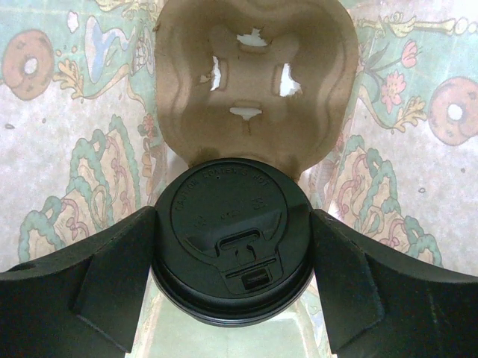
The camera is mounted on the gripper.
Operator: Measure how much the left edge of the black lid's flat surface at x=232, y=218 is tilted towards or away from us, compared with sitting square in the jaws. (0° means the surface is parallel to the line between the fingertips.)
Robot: 0 deg
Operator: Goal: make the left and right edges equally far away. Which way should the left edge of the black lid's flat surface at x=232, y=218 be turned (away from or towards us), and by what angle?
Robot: 0 deg
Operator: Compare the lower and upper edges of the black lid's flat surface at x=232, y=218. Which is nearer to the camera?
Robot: lower
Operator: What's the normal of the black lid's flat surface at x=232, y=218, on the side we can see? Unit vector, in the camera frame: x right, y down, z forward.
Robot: [0.01, -0.54, -0.84]
